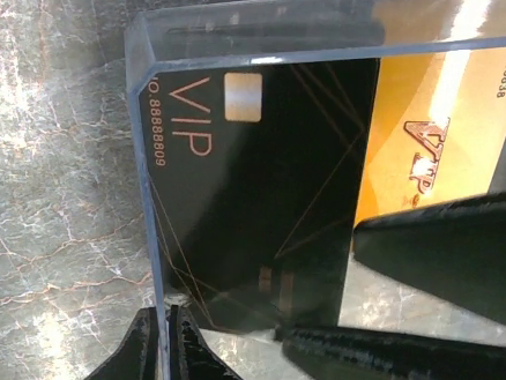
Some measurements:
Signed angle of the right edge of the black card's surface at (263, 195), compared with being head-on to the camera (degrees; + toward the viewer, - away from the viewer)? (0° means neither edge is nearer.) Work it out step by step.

Normal (right, down, forward): x=0.11, y=0.46, z=-0.88
Result: -9

